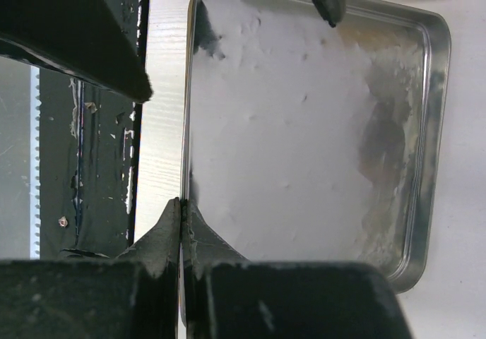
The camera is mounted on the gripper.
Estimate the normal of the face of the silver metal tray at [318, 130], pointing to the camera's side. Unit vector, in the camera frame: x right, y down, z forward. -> x=0.50, y=0.21, z=-0.84
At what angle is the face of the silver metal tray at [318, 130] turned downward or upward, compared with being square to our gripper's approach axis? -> 38° up
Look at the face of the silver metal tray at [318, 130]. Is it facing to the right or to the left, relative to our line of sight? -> Right
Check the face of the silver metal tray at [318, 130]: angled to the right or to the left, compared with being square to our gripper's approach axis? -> Right
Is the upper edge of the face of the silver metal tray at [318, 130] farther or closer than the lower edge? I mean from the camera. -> Closer
